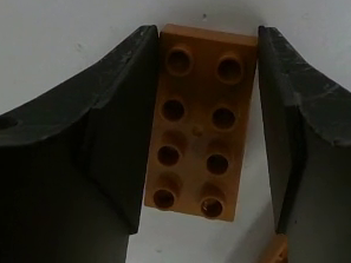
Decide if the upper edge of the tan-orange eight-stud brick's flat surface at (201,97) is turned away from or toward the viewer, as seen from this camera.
Toward
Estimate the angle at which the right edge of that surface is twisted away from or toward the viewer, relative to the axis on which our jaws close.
Toward by 4°
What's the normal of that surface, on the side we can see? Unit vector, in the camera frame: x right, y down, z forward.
(-0.17, 0.47, -0.87)
